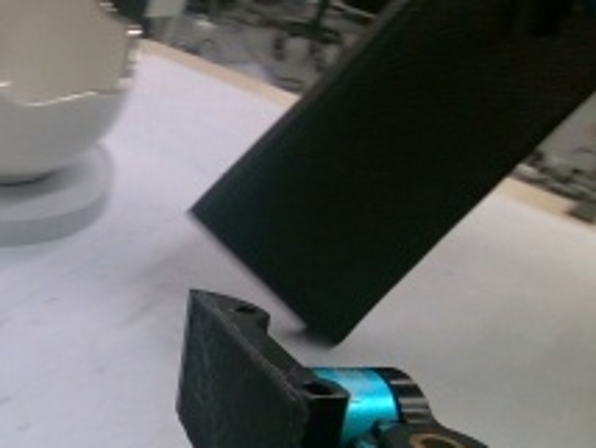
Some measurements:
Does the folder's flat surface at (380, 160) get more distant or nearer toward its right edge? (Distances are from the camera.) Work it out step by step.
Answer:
Normal (right, down, forward): x=0.18, y=0.16, z=-0.97
Result: more distant
